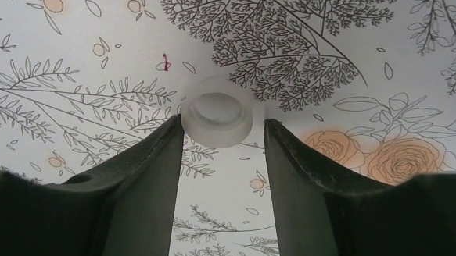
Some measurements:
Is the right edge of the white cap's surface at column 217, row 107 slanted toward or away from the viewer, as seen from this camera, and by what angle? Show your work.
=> Normal (right, down, forward): x=-0.07, y=0.58, z=-0.81
Result: 7 deg toward
